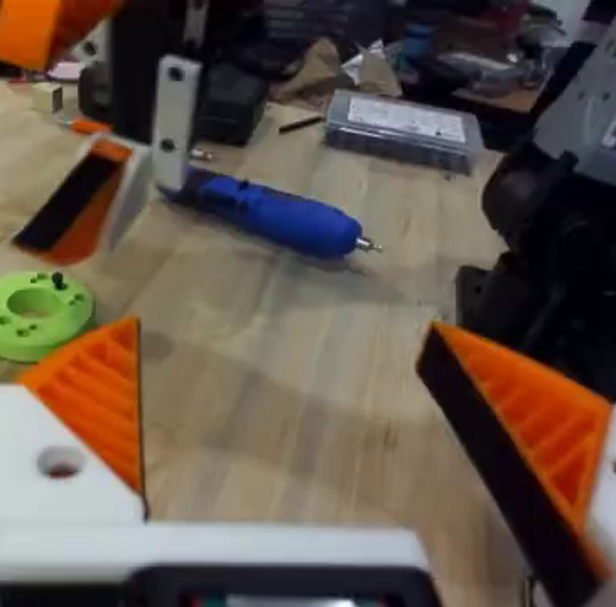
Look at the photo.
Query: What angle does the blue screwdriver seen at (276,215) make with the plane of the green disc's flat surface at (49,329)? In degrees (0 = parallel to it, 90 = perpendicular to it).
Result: 2 degrees.
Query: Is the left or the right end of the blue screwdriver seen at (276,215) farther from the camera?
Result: Left.
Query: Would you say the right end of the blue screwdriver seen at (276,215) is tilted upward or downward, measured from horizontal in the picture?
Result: Down.
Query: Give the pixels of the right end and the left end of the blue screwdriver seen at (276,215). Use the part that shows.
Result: (382,250) and (175,182)
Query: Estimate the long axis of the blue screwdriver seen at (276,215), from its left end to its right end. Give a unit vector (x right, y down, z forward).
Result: (0.91, 0.37, -0.19)
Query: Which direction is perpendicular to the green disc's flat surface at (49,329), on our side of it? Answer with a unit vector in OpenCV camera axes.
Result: (0.24, -0.80, -0.55)
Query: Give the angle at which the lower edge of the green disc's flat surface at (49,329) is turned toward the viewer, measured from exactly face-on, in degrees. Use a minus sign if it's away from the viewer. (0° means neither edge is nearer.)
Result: 51
